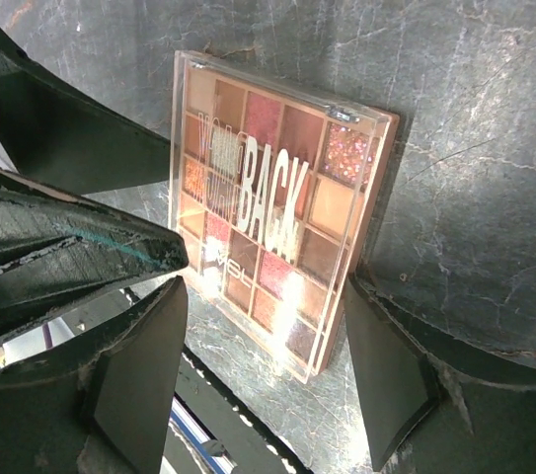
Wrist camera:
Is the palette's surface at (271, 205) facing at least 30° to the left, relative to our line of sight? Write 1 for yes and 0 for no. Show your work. Normal (right, down, forward): (-0.71, 0.23, -0.67)
Result: 1
